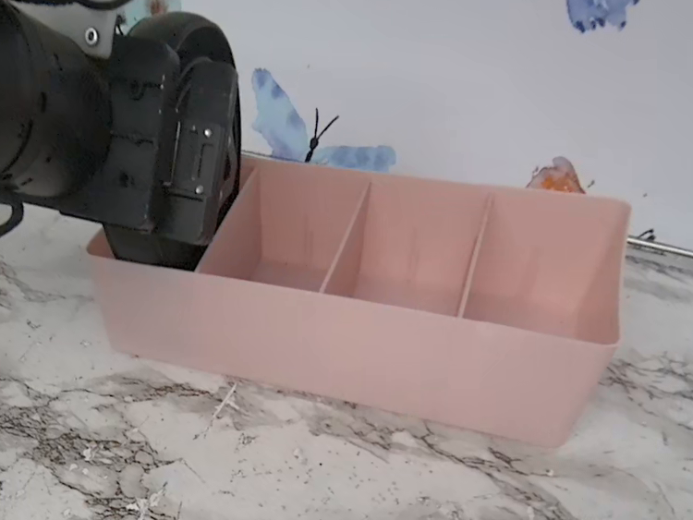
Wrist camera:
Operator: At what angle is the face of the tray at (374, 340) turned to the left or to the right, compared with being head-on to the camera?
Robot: to the left by 16°
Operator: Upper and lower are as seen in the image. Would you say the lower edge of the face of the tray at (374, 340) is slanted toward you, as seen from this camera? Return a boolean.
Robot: false
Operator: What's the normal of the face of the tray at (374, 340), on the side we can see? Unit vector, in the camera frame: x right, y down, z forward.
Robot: (-0.23, 0.55, -0.80)
